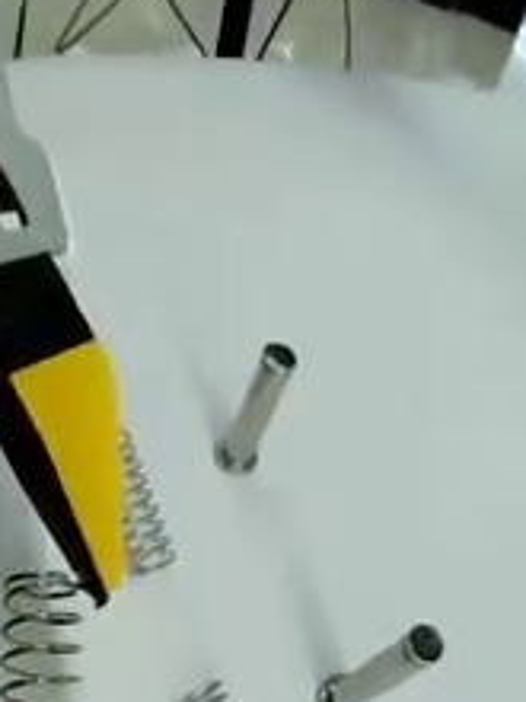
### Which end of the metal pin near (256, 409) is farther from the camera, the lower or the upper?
Lower.

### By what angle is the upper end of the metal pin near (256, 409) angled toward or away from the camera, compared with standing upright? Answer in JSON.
{"direction": "toward", "degrees": 2}

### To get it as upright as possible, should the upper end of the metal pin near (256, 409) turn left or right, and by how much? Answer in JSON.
{"turn": "left", "degrees": 2}

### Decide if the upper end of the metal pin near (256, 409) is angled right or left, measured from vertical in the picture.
Right.

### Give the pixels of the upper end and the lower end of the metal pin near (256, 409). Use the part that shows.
(285, 346) and (227, 471)

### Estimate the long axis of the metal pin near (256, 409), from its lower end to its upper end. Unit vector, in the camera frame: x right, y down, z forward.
x=0.27, y=-0.65, z=-0.71

